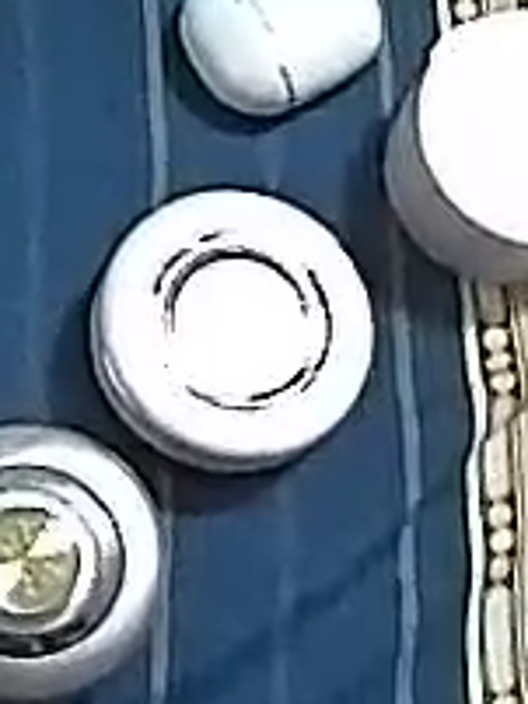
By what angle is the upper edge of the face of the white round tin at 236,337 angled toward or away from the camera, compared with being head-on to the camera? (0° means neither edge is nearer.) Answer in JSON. {"direction": "away", "degrees": 12}
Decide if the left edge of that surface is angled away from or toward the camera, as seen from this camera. toward
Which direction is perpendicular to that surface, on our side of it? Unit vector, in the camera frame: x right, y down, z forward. x=0.19, y=-0.20, z=-0.96
